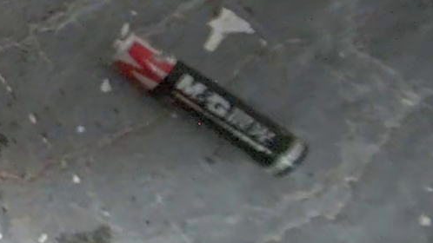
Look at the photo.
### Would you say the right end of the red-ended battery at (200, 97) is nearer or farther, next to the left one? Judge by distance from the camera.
farther

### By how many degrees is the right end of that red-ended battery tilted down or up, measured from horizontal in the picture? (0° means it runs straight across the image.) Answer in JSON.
{"direction": "down", "degrees": 32}

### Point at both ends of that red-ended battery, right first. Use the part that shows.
(300, 160) and (116, 44)

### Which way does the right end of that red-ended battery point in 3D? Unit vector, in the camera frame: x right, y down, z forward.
x=0.77, y=0.57, z=0.27

